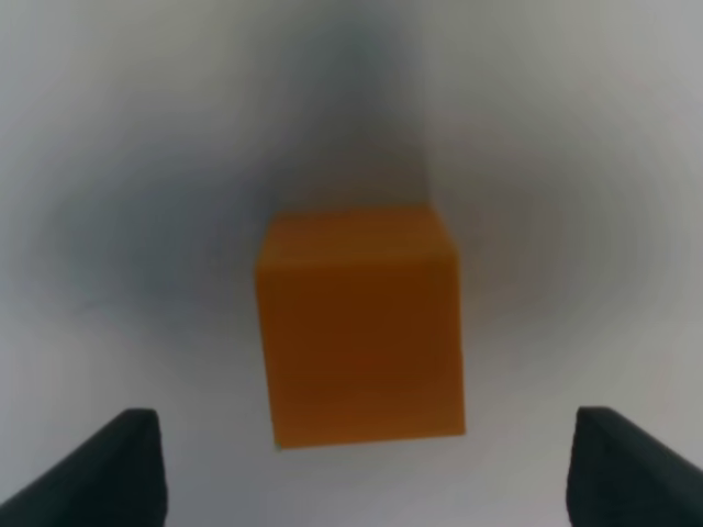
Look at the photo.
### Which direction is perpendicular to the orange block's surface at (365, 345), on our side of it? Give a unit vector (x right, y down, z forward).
[0.02, 0.26, -0.97]

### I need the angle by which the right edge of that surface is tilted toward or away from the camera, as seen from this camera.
2° away

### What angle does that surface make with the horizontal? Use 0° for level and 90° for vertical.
4°

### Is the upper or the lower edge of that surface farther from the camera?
lower

